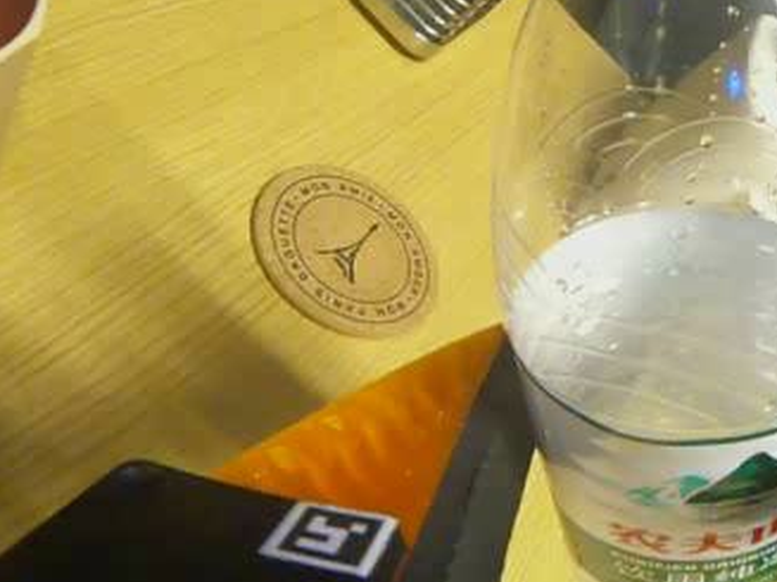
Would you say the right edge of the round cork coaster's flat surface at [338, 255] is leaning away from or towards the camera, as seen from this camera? Away from the camera.
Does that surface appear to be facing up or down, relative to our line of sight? Up.
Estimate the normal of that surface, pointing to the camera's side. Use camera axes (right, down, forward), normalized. [0.36, -0.53, -0.77]
